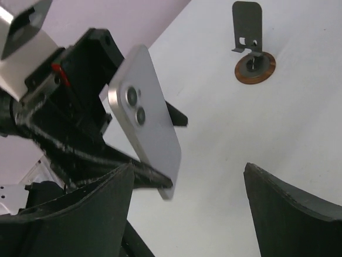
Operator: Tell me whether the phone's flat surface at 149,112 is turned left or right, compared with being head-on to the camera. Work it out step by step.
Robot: Normal (right, down, forward): x=0.94, y=-0.06, z=-0.35
Result: right
